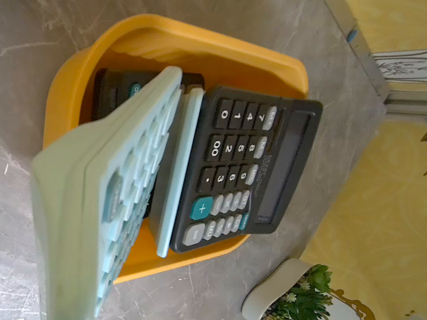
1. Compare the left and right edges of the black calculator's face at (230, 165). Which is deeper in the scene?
The right edge
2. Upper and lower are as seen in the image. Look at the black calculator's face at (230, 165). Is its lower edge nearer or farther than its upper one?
Farther
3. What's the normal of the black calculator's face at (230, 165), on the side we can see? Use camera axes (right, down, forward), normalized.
x=0.83, y=0.19, z=-0.52
